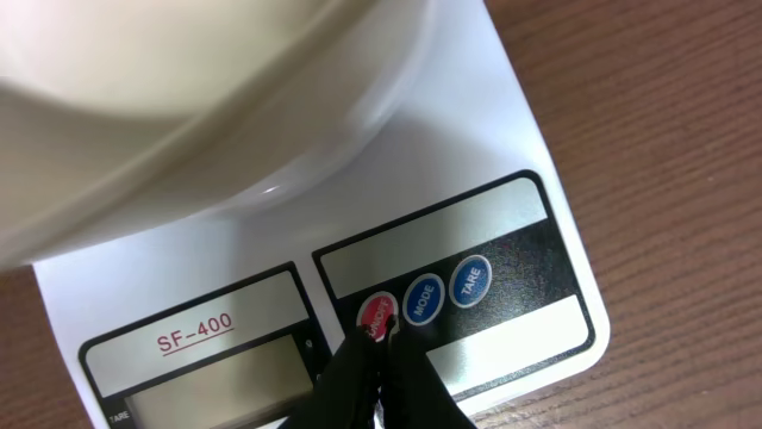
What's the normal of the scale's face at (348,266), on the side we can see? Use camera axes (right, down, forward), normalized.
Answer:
[0.00, 0.02, -1.00]
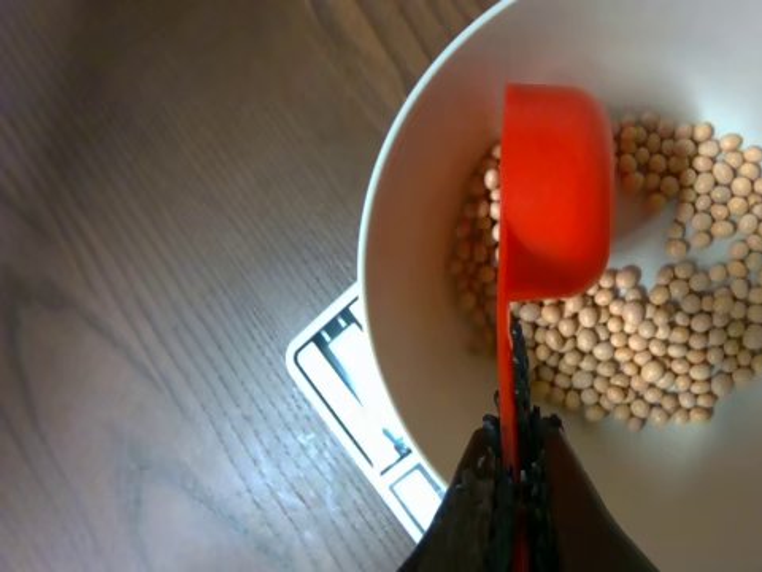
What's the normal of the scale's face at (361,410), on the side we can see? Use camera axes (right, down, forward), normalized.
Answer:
[-0.42, 0.06, -0.90]
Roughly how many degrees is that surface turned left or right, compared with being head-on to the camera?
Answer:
28 deg left.
